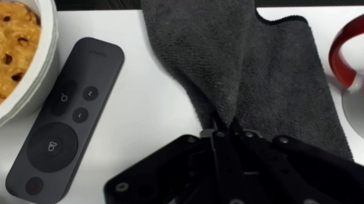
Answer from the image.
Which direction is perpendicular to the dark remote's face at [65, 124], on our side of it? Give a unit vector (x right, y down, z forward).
x=0.01, y=-0.25, z=-0.97
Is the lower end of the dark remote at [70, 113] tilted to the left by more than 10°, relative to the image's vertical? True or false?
true
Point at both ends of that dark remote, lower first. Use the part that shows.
[28, 202] and [105, 40]
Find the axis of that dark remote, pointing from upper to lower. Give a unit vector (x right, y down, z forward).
x=-0.31, y=0.92, z=-0.24
